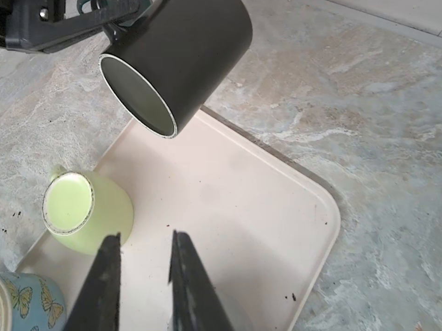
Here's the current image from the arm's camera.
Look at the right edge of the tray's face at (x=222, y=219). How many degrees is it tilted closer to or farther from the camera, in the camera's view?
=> Closer to the camera by 2 deg.
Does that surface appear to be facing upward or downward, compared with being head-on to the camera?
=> Upward.
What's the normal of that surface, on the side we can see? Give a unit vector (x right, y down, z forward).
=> x=-0.04, y=-0.29, z=-0.95
